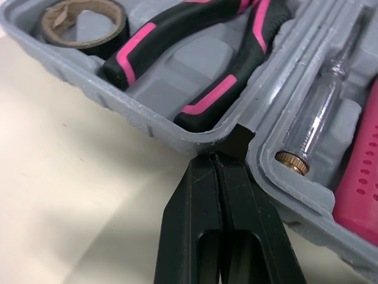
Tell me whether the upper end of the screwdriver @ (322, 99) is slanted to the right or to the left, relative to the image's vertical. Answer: right
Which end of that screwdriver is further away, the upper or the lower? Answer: upper
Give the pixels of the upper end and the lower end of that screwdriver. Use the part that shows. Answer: (364, 13) and (289, 169)
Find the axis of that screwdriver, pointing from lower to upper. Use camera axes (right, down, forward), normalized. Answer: x=0.55, y=-0.74, z=0.39
